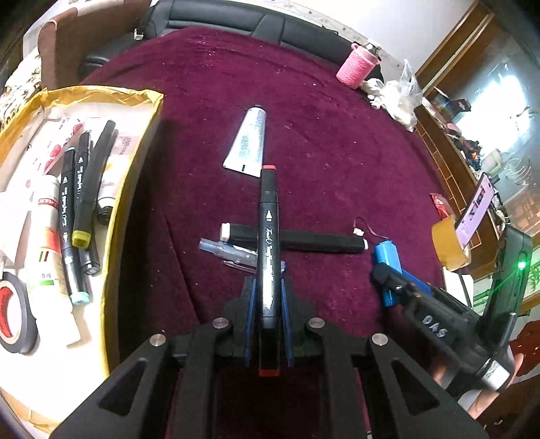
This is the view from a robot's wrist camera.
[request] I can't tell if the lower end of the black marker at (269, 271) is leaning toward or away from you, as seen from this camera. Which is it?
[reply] toward
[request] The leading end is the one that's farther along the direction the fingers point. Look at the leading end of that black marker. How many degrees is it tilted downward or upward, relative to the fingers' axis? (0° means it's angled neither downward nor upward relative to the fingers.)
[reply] up by 51°
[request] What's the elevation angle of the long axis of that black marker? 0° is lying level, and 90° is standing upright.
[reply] 2°
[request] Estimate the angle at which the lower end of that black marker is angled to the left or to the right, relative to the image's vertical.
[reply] right by 1°
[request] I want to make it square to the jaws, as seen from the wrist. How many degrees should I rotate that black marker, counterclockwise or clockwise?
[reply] turn it CW by 1°
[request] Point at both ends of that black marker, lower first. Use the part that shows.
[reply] (269, 376) and (268, 165)
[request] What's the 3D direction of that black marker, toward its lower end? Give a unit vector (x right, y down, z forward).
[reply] (0.01, 0.90, -0.44)
